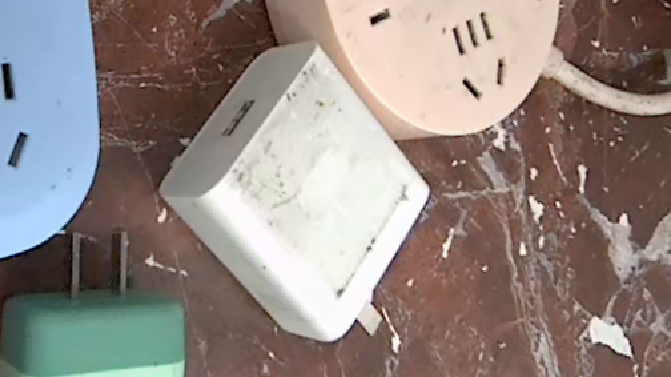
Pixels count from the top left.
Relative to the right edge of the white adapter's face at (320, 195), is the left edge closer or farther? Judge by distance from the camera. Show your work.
Normal (right, down, forward): (0.62, 0.03, -0.79)
Result: closer
